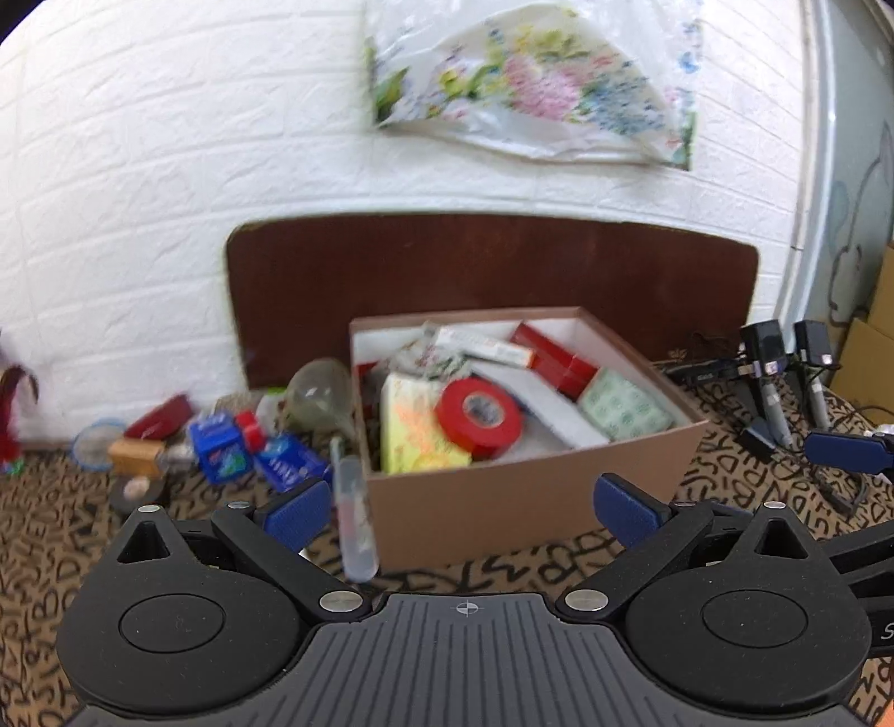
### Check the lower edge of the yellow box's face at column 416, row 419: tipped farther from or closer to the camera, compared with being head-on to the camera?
closer to the camera

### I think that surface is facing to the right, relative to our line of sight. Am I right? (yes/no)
yes

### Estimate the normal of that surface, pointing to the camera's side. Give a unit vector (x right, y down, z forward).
[0.35, -0.70, -0.62]

